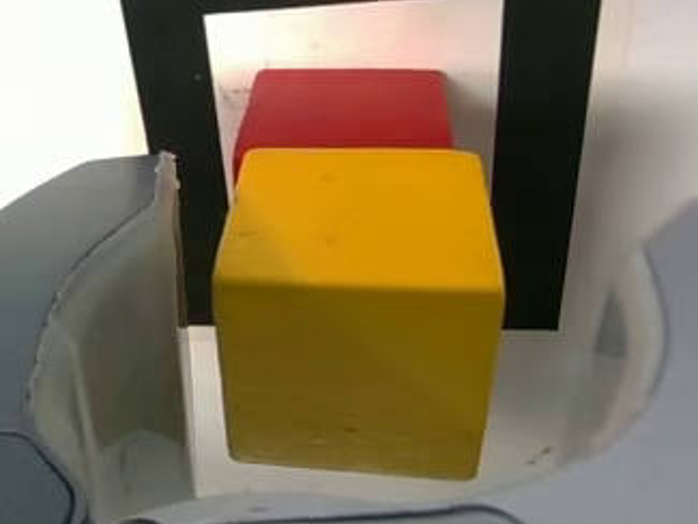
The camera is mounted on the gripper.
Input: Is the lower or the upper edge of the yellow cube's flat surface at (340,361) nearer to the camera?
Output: Upper.
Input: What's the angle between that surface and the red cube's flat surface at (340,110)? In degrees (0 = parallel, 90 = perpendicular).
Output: 84 deg.
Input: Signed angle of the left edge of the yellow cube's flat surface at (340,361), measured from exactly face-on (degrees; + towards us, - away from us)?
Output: -3
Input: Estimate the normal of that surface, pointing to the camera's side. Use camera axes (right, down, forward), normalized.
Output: [-0.02, 0.51, -0.86]
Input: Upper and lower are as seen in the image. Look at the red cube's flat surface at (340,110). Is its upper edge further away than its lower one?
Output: Yes.
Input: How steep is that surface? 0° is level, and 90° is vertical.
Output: 90 deg.
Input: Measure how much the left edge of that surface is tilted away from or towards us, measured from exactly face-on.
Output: 1 deg towards.
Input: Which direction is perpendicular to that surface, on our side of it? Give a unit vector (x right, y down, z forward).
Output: [0.03, -0.81, -0.59]
